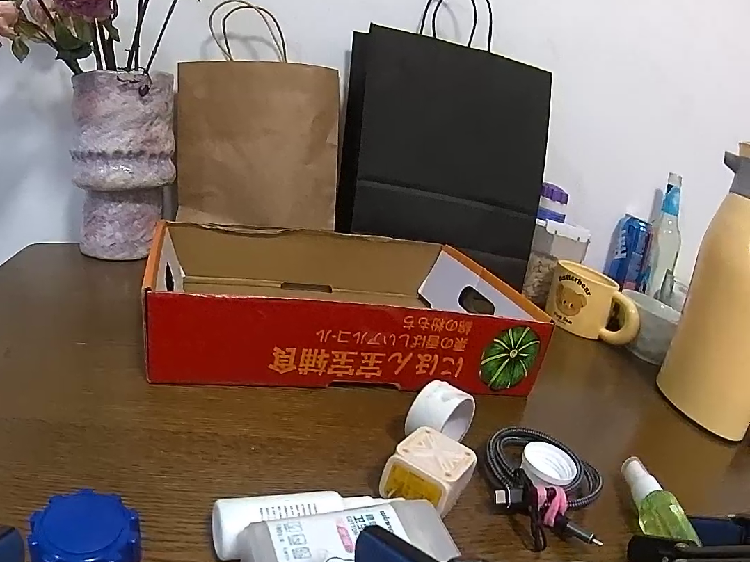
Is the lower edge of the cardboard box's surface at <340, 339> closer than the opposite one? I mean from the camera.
No
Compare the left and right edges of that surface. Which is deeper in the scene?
The right edge
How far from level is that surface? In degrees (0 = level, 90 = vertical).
87 degrees
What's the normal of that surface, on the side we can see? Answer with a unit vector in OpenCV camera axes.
x=0.31, y=0.37, z=-0.87
